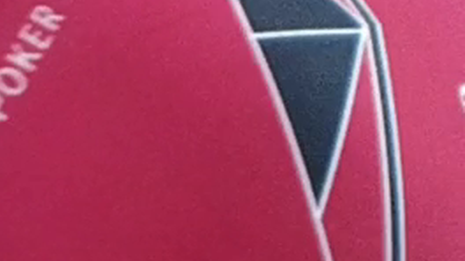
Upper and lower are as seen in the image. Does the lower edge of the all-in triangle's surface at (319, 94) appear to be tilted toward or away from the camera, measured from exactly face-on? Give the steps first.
Normal (right, down, forward): (0.54, -0.35, -0.76)
Result: toward the camera
